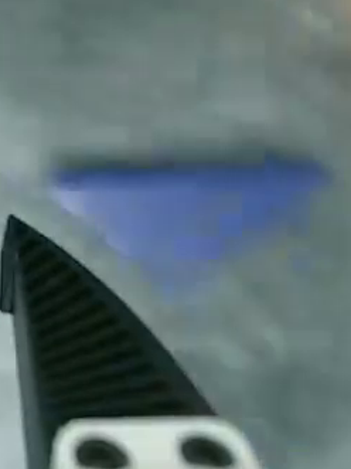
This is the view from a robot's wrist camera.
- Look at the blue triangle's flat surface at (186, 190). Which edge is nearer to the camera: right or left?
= left
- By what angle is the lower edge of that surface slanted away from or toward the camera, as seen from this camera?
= 23° away
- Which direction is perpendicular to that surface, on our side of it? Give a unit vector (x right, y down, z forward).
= (0.20, 0.43, -0.88)
